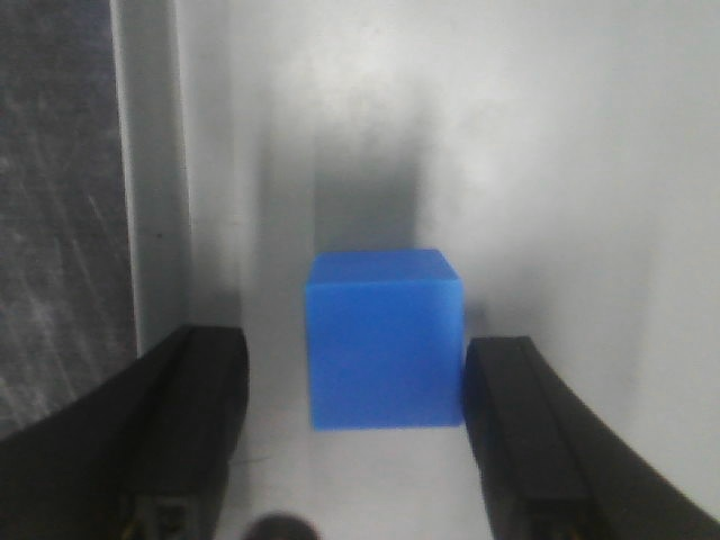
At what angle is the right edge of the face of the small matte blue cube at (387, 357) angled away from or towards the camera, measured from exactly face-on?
Away from the camera by 4°.
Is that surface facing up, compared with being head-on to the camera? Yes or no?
No.
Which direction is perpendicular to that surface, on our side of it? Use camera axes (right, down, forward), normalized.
(0.02, 0.19, -0.98)
